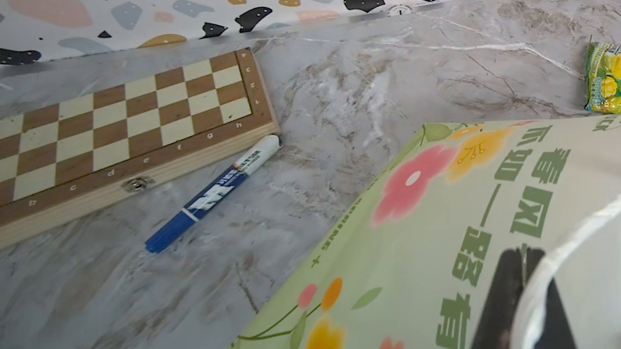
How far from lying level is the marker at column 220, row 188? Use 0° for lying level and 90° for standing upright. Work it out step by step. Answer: Ends: left column 148, row 251; right column 278, row 137
Axis, right to left (right, down, forward): x=-0.69, y=0.71, z=-0.12
Up: x=-0.27, y=-0.48, z=-0.83
Result: 3 degrees
